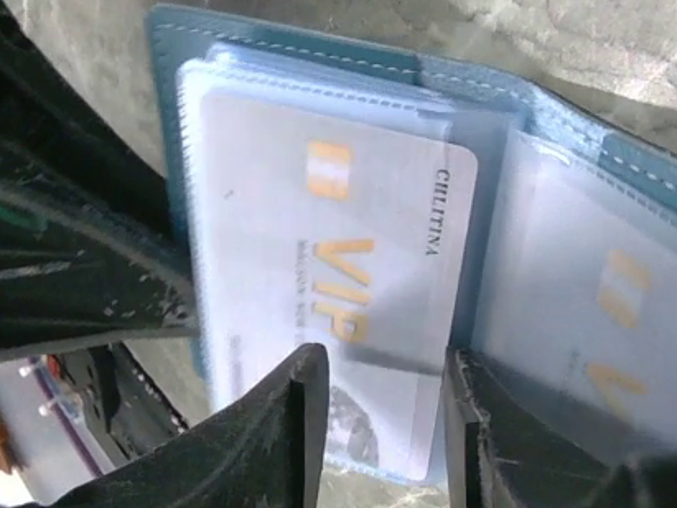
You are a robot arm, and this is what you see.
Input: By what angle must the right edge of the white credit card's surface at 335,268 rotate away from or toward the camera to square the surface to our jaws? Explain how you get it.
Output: Normal (right, down, forward): x=-0.34, y=0.48, z=-0.81
Line between the fingertips: x=0.99, y=0.00, z=-0.11
Result: turn it 14 deg away from the camera
